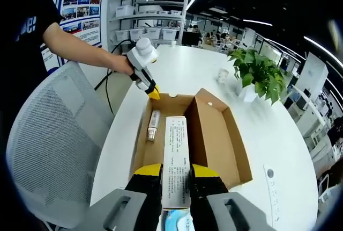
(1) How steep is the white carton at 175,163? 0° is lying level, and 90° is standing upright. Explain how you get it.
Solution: Ends: lower 174,208; upper 176,116
Axis, upper to lower (right, down, forward): [-0.05, 0.71, -0.71]
Up: [0.09, -0.68, -0.72]
Result: 1 deg
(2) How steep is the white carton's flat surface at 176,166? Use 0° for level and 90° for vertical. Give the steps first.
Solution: Normal (right, down, forward): [0.02, -0.71, -0.71]
Up: [0.09, -0.68, -0.72]
Result: 4 deg
